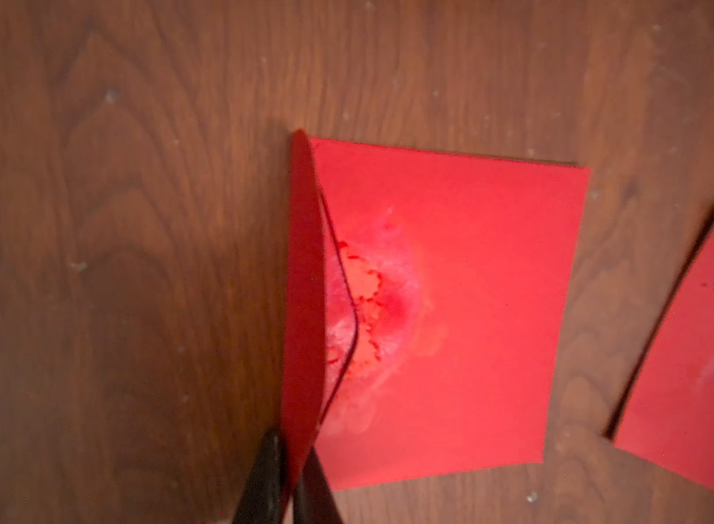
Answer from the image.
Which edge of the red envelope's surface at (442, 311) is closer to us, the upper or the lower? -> The upper edge.
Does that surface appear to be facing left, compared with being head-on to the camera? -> No.
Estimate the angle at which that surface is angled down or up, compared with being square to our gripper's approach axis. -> 19° up.
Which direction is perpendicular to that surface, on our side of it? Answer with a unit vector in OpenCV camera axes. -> [0.45, 0.10, -0.89]
